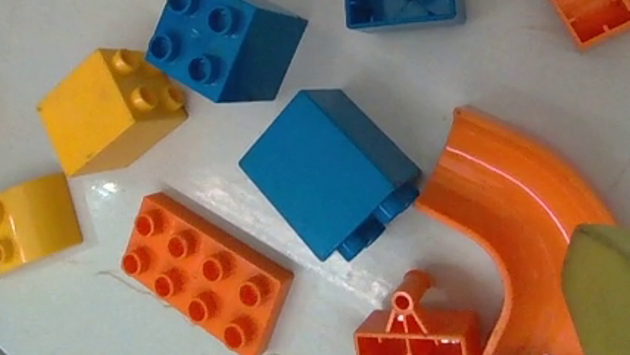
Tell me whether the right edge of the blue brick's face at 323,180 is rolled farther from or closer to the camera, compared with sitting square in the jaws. closer
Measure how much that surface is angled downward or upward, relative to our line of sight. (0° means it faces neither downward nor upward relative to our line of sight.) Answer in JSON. {"direction": "down", "degrees": 9}
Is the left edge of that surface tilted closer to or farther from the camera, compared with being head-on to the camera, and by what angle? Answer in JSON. {"direction": "farther", "degrees": 22}
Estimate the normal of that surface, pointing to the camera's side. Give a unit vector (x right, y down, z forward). [-0.39, 0.14, -0.91]
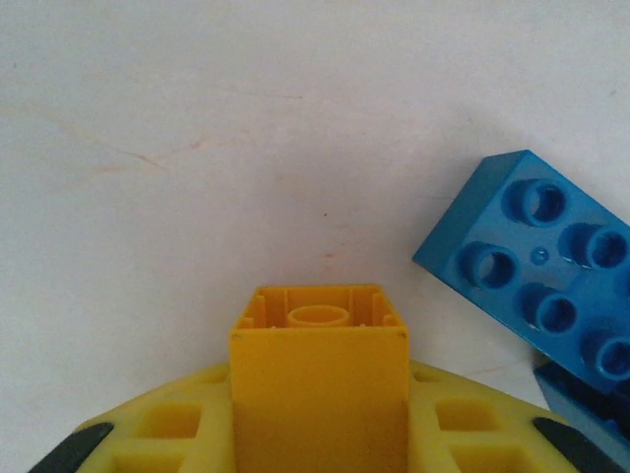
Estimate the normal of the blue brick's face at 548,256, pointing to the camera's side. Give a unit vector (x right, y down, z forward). [0.01, 0.12, -0.99]
